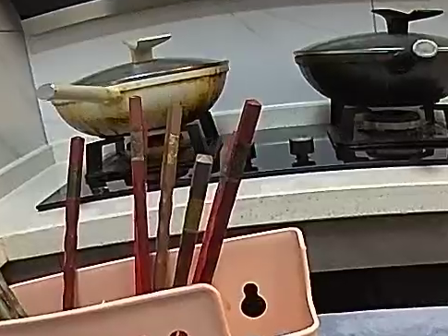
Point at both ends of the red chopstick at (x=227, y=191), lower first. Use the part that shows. (x=201, y=284) and (x=254, y=99)
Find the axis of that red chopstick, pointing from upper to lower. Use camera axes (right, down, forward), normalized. [-0.25, 0.93, 0.27]
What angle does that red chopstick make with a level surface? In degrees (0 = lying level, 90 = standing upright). 65 degrees
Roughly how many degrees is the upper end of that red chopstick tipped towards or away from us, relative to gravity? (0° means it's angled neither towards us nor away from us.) 6 degrees towards us
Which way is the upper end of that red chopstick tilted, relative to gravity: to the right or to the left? To the right
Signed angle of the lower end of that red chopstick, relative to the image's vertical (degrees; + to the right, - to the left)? -16
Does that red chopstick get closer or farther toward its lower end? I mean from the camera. Farther
